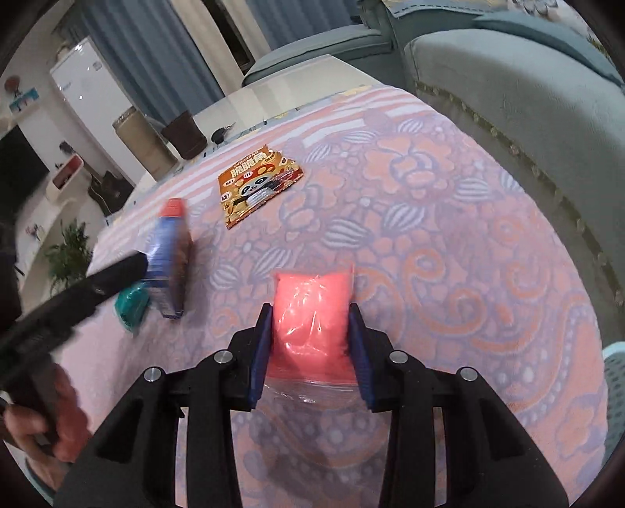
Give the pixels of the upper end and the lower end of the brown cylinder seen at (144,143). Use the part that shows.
(122,114) and (168,172)
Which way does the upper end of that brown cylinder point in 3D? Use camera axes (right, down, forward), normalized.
(-0.33, -0.54, -0.77)
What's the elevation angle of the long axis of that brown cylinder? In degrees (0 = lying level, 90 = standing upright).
88°.
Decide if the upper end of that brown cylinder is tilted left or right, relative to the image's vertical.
Left.
